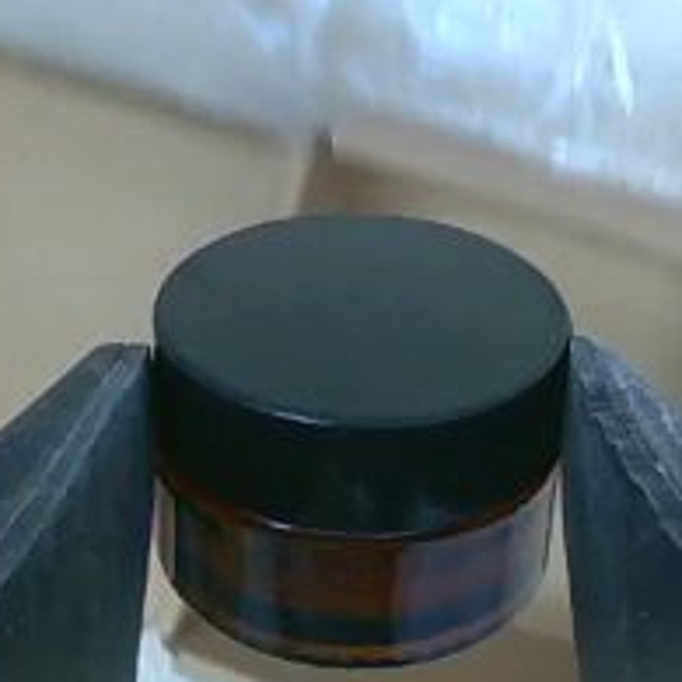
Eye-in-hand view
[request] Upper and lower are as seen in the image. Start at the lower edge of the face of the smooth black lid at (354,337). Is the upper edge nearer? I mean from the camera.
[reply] no
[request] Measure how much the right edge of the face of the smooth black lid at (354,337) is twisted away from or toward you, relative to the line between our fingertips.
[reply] 3° away from me
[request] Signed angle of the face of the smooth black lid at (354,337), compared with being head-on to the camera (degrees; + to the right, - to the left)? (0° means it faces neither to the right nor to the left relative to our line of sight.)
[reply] 5
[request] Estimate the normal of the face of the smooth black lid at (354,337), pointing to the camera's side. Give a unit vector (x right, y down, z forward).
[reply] [0.04, -0.89, -0.46]
